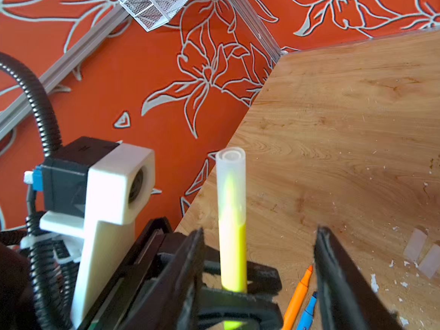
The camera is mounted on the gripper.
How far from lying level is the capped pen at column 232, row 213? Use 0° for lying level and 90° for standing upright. 47 degrees
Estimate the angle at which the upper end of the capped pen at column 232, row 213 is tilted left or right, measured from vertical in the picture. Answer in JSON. {"direction": "none", "degrees": 0}
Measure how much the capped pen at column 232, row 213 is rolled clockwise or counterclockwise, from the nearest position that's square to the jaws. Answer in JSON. {"direction": "clockwise", "degrees": 1}
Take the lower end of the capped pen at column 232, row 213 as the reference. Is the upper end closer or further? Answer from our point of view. closer
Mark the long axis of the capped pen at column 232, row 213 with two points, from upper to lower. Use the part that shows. column 232, row 147 and column 233, row 293
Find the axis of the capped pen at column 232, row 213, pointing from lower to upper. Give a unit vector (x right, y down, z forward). (-0.03, -0.89, -0.46)
